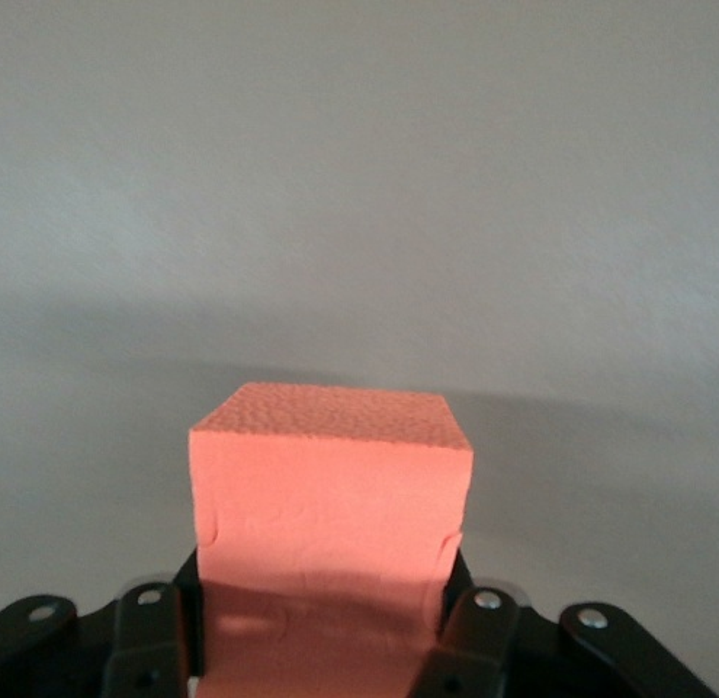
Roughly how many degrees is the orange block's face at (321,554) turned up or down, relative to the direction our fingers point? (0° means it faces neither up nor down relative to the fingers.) down by 6°
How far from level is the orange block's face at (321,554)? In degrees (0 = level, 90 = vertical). 10°
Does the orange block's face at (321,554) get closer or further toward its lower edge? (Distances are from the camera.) further
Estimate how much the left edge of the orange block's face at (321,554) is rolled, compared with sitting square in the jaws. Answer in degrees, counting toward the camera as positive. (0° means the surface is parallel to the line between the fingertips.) 0
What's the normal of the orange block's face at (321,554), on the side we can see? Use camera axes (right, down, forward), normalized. (-0.02, 0.18, -0.98)
